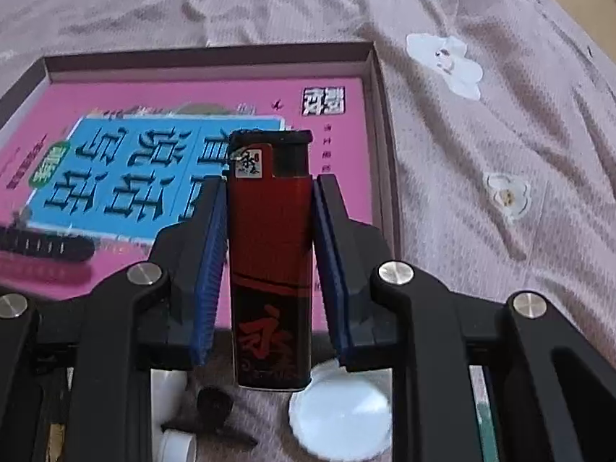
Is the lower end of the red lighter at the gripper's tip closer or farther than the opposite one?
Farther.
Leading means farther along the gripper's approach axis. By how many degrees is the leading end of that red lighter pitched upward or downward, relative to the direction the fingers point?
Up by 68°.
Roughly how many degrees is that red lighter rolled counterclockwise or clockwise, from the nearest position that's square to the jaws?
0°.
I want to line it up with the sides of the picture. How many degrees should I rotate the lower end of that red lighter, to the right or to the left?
0°.
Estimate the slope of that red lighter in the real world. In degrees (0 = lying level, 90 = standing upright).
46°.
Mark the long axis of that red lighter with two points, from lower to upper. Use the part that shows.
<269, 390> and <270, 130>
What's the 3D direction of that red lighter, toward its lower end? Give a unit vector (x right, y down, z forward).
x=-0.01, y=0.97, z=0.25
